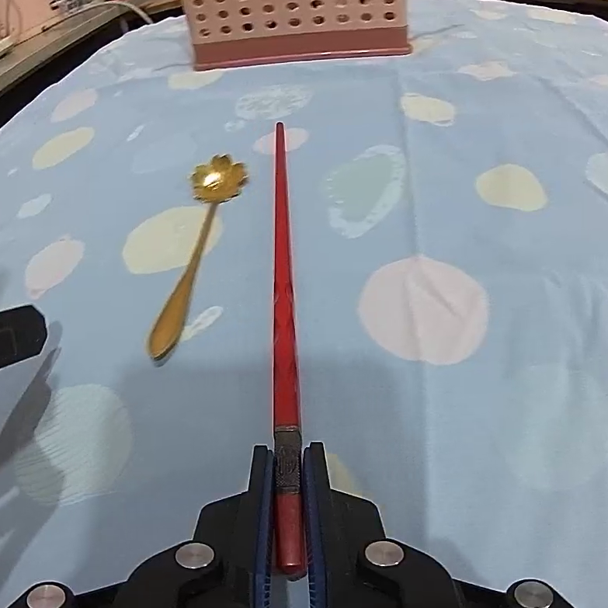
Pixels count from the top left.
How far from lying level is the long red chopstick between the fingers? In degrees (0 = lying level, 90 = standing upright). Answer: 2 degrees.
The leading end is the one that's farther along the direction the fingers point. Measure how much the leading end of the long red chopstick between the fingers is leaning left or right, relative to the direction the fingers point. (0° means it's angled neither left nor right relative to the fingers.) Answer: Left by 2 degrees.
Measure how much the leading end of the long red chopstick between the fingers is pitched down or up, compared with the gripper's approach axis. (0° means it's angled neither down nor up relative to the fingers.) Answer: Up by 34 degrees.
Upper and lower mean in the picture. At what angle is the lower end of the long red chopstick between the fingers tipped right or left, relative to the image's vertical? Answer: Right by 2 degrees.
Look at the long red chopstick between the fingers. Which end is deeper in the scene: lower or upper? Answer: The upper end.
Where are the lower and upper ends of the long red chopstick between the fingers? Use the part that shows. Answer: (291, 579) and (279, 122)
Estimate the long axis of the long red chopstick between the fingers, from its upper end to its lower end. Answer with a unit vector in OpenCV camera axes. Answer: (0.05, 0.70, -0.71)
